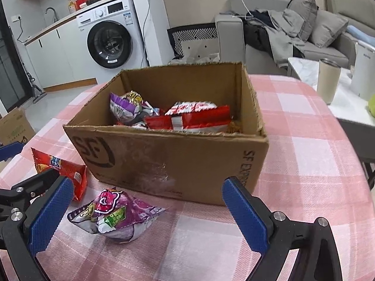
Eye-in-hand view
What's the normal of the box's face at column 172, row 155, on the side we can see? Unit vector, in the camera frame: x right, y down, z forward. (-0.21, 0.67, -0.71)
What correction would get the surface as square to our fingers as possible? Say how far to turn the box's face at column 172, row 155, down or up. Turn it 27° up
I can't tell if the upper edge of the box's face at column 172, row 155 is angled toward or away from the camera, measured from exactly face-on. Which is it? Toward
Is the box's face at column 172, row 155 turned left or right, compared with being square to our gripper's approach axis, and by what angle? 24° left
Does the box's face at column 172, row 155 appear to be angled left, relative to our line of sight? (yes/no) Yes
